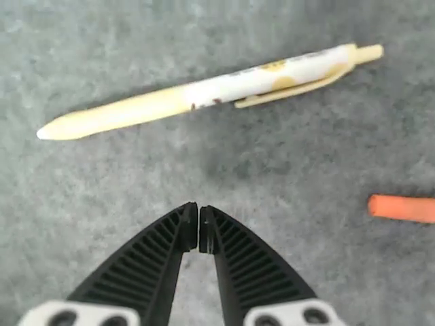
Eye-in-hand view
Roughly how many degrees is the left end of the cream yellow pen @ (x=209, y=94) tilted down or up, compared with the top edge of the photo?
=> Down by 13°
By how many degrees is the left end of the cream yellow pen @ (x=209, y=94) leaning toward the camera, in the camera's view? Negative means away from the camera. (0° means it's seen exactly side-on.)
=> -10
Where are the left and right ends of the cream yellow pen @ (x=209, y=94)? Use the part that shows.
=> (x=36, y=133) and (x=384, y=54)
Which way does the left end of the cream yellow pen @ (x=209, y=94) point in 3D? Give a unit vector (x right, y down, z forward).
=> [-0.97, 0.19, 0.15]
